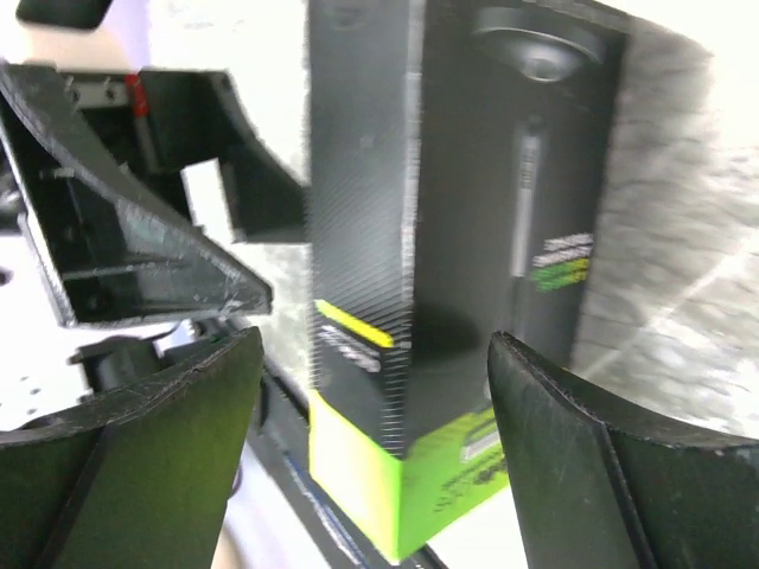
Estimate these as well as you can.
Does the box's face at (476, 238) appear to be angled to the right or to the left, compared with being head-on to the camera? to the right
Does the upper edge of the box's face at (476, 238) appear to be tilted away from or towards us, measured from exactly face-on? towards us
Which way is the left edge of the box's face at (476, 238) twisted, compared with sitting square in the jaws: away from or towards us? towards us
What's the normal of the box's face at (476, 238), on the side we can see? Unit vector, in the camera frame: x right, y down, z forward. x=0.61, y=0.26, z=-0.75
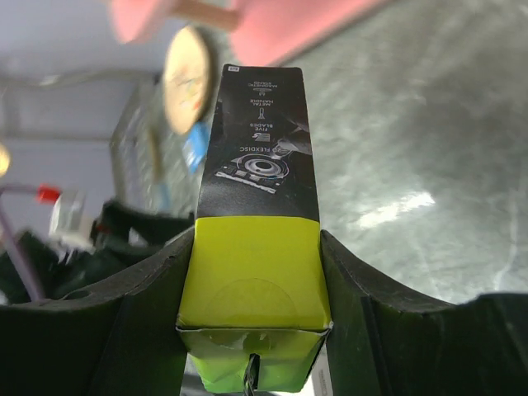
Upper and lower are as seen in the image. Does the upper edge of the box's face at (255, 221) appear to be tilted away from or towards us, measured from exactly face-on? away from us
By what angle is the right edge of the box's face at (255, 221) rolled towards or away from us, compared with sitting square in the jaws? 2 deg away from us
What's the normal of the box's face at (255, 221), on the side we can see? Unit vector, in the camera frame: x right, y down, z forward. x=0.01, y=-0.63, z=-0.77
